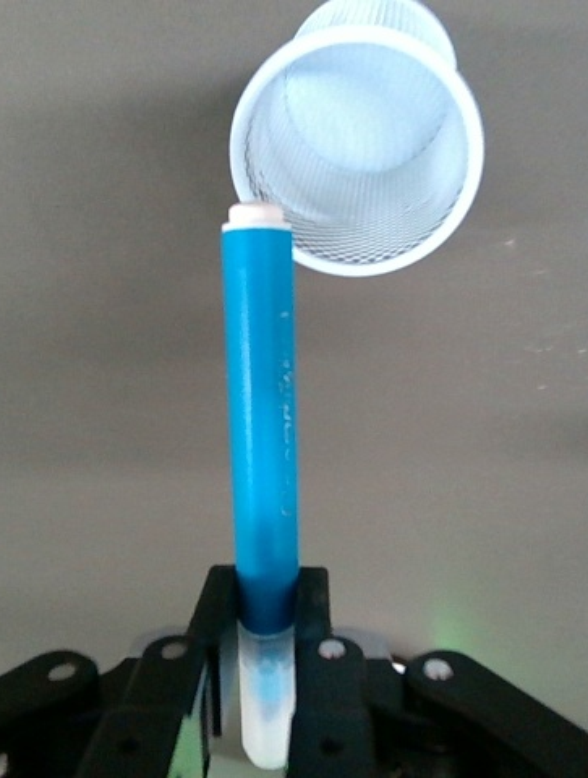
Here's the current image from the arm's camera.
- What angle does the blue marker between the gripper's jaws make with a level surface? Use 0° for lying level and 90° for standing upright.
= 26 degrees
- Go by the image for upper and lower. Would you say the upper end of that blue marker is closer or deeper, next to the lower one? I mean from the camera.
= closer
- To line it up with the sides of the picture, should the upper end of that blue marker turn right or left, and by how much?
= turn it right by 1 degree
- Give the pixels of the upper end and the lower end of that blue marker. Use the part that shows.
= 261,203 and 269,767
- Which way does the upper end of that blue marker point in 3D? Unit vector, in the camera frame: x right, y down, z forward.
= [0.00, -0.98, -0.21]
